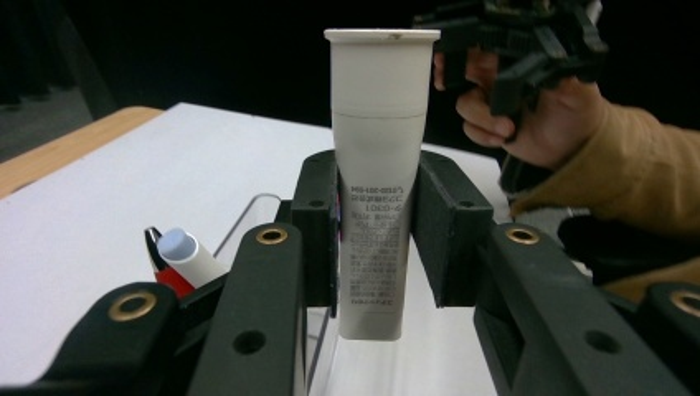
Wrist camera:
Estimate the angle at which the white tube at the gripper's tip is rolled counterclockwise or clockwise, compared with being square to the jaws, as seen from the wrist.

0 degrees

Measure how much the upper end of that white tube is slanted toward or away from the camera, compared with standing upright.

5 degrees away

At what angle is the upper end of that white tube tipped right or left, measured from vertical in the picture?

2 degrees right

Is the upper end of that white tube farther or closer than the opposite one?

Closer

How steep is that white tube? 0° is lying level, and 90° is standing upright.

82 degrees

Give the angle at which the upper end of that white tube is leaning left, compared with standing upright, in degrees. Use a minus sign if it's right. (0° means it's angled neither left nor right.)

6

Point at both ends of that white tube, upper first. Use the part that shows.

(382, 29) and (370, 340)

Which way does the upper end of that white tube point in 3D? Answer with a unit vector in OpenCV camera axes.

(0.00, -0.87, -0.49)

